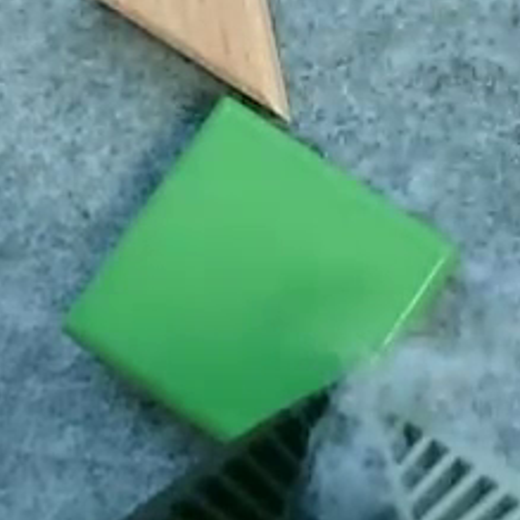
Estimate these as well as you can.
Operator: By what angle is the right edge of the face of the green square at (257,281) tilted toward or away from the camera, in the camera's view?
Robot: toward by 11 degrees
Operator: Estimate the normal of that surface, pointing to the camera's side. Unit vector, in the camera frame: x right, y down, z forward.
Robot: [-0.18, -0.10, -0.98]
